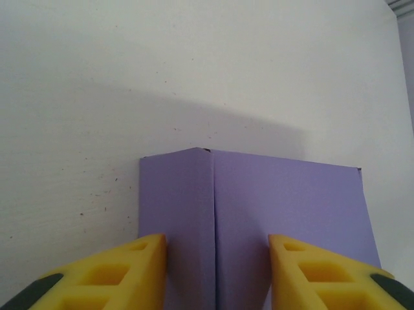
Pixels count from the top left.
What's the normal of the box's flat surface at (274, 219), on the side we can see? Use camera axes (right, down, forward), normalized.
[0.63, -0.24, -0.74]
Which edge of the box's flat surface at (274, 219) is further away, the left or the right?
right
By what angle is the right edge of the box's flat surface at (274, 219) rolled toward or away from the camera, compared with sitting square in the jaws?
40 degrees away
